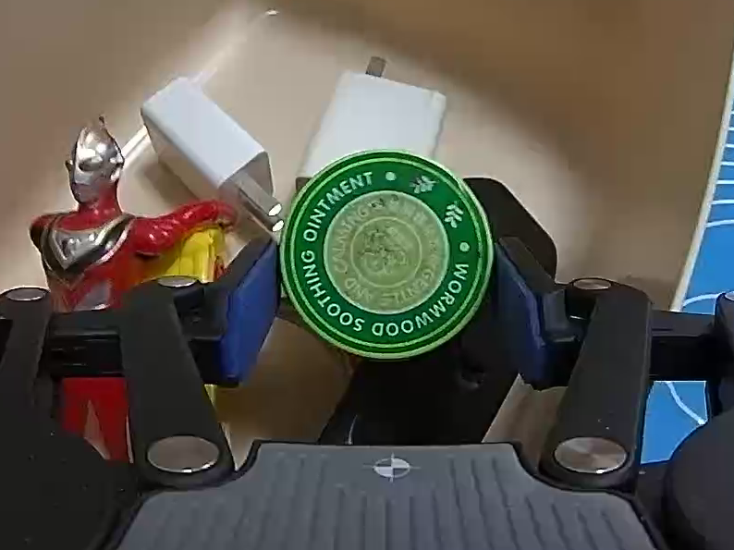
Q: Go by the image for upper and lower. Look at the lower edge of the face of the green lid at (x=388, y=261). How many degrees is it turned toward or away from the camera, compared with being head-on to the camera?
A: 5° toward the camera.
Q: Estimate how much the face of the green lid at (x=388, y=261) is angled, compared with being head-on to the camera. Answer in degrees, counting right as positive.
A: -2
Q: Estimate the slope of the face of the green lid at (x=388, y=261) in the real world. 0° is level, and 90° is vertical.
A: 19°.
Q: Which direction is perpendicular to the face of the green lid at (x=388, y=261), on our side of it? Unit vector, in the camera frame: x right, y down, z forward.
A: x=-0.07, y=-0.07, z=-0.99
